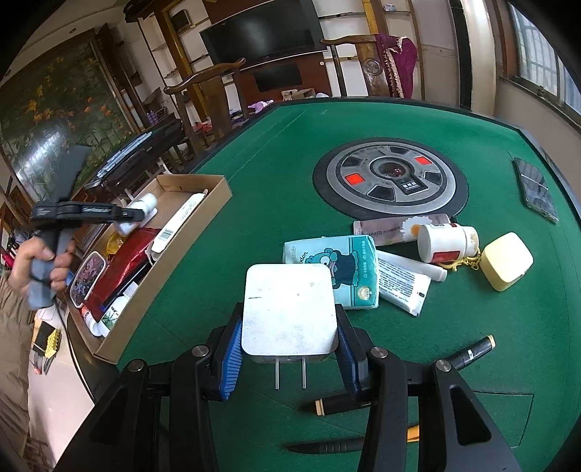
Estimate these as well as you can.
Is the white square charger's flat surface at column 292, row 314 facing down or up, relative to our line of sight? up
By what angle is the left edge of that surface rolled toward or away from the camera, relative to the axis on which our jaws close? 1° toward the camera
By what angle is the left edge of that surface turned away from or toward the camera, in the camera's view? 3° toward the camera
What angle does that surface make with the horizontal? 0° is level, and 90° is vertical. 16°
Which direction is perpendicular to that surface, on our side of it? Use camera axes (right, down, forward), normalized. x=0.04, y=-0.66, z=-0.75
